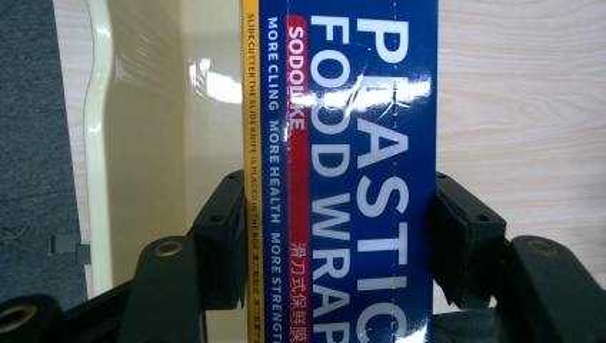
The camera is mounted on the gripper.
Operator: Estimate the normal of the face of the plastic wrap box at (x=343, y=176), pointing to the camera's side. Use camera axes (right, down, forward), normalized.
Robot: (0.11, 0.04, -0.99)
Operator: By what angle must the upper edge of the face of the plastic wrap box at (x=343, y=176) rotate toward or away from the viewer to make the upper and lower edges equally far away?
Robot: Turn it 4 degrees away from the viewer
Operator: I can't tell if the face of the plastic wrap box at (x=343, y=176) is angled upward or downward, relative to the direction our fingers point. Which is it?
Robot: Up
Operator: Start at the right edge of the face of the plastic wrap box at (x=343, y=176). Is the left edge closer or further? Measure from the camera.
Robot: Closer
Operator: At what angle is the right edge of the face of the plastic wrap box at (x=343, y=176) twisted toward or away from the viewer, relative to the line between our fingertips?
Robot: 7 degrees away
